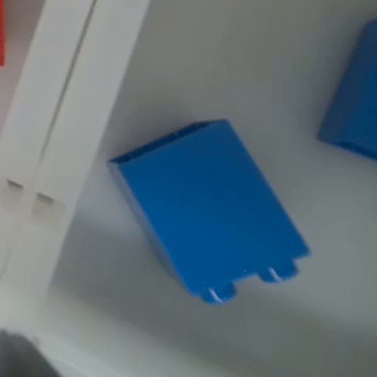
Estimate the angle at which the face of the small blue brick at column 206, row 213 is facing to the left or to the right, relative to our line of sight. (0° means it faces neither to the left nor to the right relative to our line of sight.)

14° right

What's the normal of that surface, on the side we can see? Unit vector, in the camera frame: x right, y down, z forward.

x=0.22, y=0.05, z=-0.97

